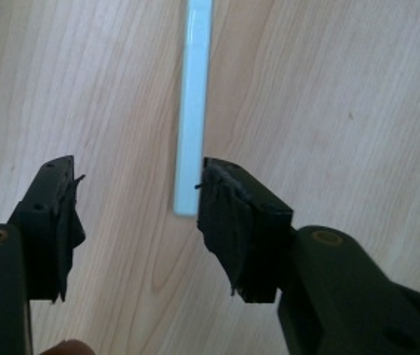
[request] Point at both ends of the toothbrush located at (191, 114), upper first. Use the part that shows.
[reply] (197, 0) and (186, 215)
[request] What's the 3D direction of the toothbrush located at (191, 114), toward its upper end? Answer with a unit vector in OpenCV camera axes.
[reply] (0.06, -1.00, -0.07)
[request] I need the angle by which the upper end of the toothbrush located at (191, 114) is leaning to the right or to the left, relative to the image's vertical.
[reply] To the right by 3 deg
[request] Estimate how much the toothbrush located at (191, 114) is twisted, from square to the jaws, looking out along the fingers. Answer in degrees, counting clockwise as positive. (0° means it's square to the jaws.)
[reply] 2
